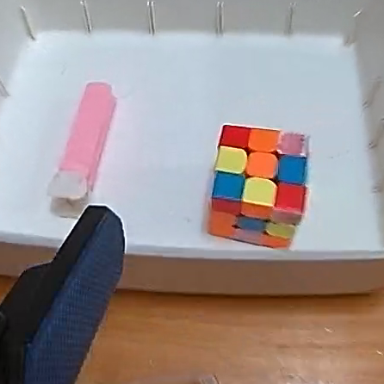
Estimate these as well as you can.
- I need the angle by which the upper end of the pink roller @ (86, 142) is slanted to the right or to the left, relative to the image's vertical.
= 17° to the right
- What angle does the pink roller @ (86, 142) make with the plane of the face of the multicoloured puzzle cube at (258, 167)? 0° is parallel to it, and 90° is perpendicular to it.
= 4°
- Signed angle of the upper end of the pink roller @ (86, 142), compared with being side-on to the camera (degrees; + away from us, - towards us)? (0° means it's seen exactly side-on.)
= 35
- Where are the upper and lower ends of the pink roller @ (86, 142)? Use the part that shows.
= (105, 83) and (68, 202)
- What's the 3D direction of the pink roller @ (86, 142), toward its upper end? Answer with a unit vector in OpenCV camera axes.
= x=0.12, y=-0.84, z=0.53
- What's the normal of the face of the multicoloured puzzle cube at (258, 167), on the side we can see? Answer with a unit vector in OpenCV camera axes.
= x=-0.08, y=-0.48, z=-0.87
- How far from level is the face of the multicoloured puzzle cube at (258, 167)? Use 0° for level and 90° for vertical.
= 1°
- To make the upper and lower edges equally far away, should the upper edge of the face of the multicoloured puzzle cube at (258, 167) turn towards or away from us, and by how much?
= Turn it 32° towards us
